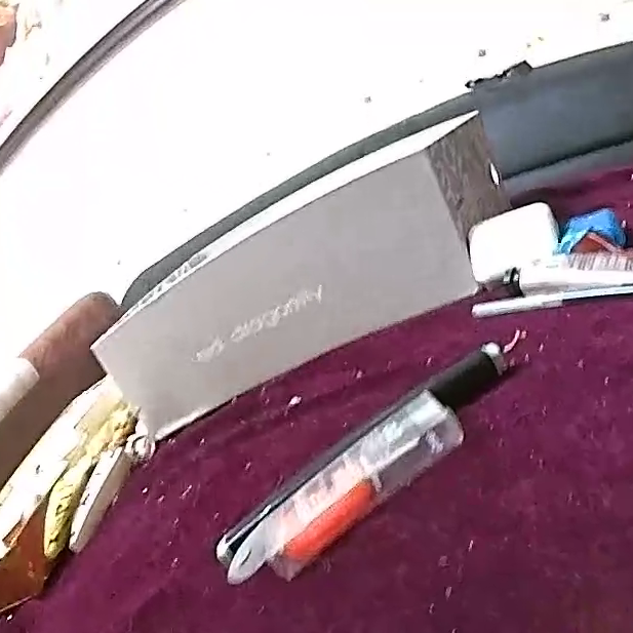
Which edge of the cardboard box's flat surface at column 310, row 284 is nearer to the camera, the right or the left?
the right edge
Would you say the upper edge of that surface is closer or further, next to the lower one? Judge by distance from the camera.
closer
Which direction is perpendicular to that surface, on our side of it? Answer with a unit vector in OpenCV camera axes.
x=-0.32, y=0.44, z=-0.84
